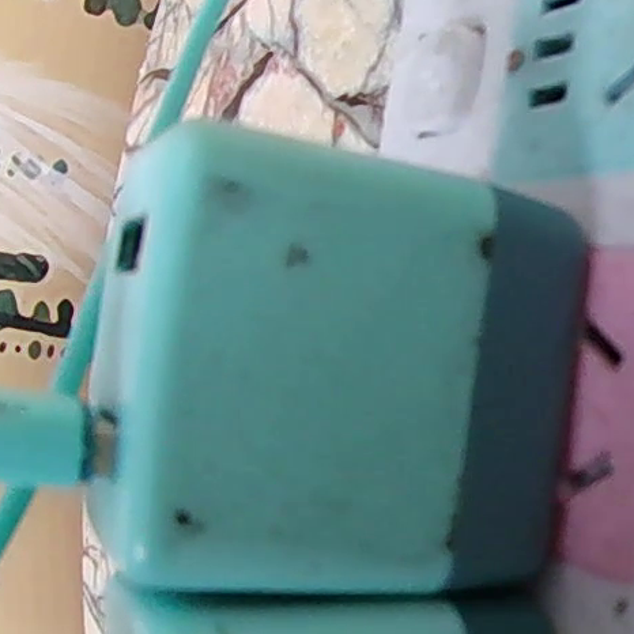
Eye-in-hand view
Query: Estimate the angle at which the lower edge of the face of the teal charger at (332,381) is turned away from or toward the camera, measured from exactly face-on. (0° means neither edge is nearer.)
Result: away from the camera by 6°
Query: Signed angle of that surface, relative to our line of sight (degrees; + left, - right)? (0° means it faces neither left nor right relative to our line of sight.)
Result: -21
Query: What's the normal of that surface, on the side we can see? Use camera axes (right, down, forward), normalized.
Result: x=0.34, y=0.04, z=-0.94
